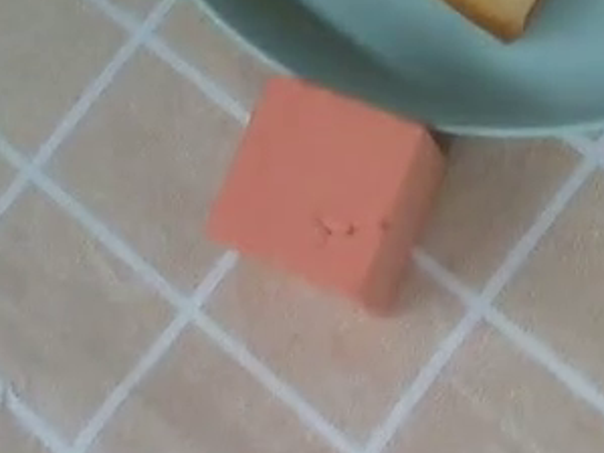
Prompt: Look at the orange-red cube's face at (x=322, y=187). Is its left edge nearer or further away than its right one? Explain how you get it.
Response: Normal (right, down, forward): [-0.20, -0.17, -0.96]
Result: Further away.

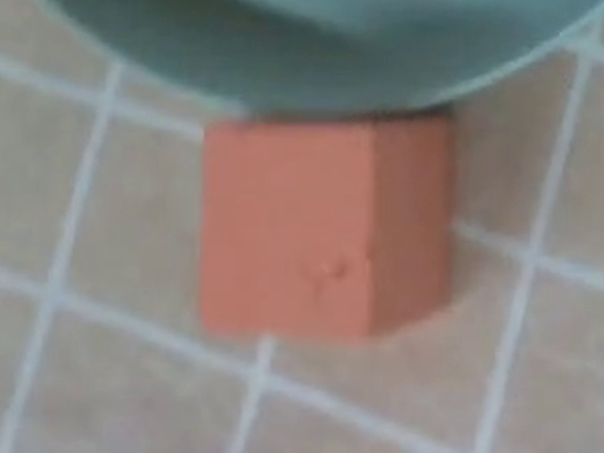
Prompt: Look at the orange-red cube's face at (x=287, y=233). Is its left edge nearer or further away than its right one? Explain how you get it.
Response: Normal (right, down, forward): [-0.46, 0.09, -0.89]
Result: Further away.

